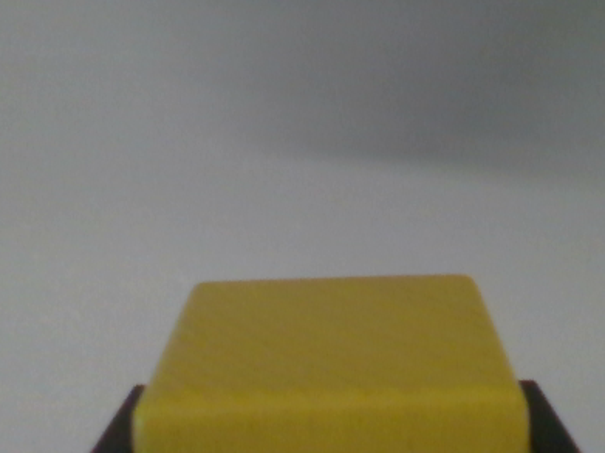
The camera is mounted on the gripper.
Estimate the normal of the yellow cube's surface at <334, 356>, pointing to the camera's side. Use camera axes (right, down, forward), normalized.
(-0.03, -0.95, -0.32)
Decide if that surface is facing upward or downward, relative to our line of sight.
up
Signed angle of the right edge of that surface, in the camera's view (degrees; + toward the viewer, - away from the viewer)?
2
